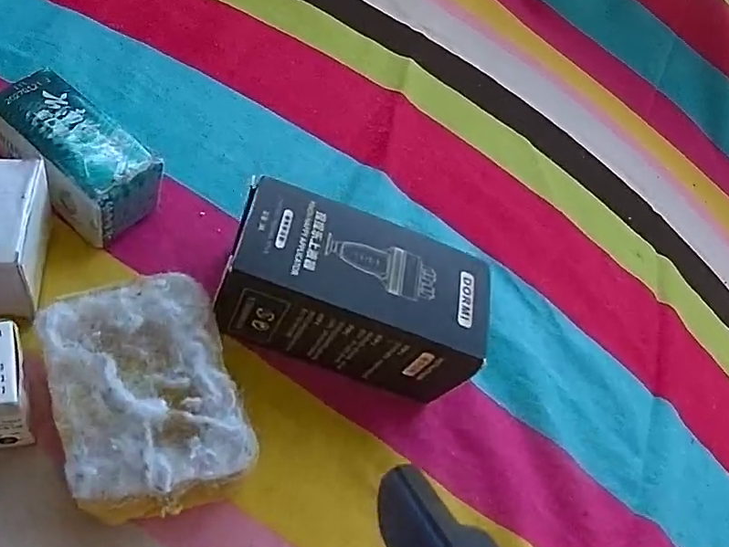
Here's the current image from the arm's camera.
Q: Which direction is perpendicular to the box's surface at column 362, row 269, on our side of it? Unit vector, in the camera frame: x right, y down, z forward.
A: [0.38, -0.49, -0.78]
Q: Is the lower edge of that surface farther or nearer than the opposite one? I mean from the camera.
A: nearer
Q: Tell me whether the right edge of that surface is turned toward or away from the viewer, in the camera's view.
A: away
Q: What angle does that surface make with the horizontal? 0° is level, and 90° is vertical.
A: 2°
